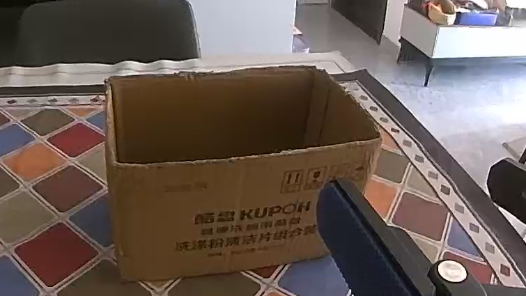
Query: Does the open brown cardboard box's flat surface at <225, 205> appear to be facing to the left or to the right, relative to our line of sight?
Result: To the right.
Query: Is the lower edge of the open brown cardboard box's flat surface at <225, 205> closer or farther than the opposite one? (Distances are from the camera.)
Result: Farther.
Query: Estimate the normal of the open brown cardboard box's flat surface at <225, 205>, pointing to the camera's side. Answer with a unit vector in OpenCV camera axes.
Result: [0.29, 0.59, -0.75]
